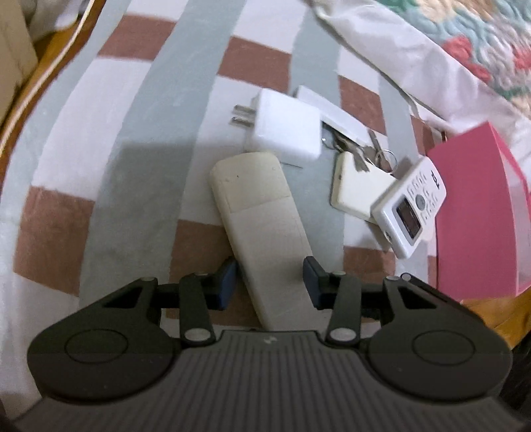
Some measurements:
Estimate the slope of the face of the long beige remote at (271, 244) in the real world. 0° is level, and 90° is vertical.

5°.

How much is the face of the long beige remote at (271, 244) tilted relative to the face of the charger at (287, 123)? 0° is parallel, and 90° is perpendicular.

6°.

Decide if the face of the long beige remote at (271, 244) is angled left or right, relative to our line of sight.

Right.

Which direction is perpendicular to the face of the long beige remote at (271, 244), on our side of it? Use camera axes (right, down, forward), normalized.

x=0.27, y=-0.18, z=-0.95

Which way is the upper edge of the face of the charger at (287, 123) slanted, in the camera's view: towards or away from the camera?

Away.

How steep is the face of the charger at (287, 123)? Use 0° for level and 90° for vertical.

2°.

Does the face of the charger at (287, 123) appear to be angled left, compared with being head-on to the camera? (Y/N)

N

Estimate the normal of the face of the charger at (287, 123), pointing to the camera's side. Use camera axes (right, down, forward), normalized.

x=0.37, y=-0.18, z=-0.91

